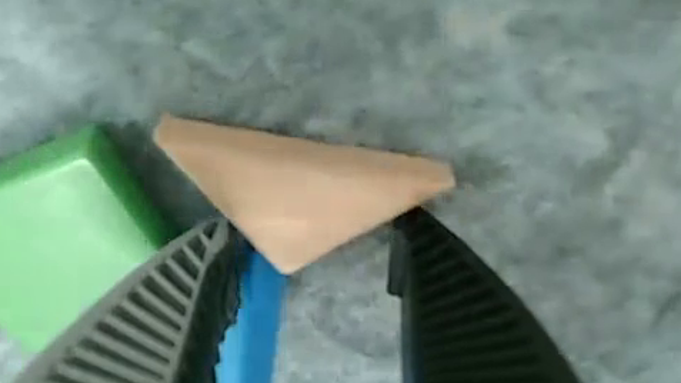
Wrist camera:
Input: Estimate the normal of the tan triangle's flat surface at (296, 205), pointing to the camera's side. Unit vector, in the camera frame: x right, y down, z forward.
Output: (0.12, 0.57, -0.82)
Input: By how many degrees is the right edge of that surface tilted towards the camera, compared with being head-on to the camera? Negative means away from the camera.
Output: -4
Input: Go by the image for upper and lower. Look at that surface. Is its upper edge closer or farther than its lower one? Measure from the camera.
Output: closer
